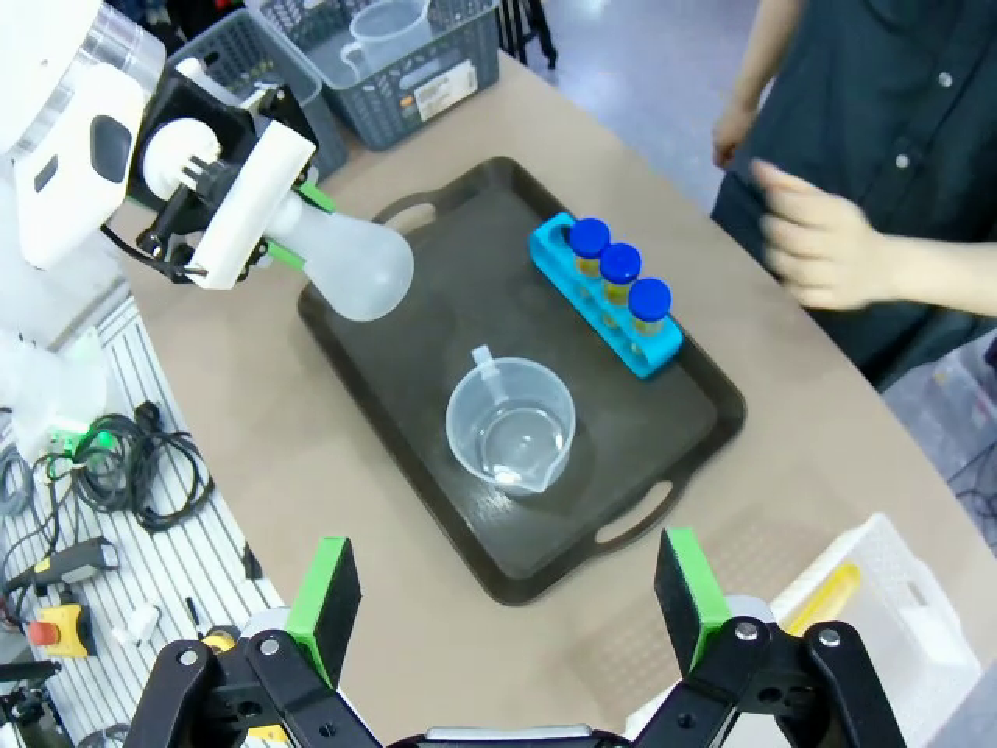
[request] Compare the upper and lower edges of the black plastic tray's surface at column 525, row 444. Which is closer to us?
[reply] the lower edge
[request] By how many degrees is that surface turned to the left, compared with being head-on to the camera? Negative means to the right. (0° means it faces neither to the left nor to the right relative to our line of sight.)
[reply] 5
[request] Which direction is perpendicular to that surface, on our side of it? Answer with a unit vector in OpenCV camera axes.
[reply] x=-0.13, y=-0.31, z=-0.94
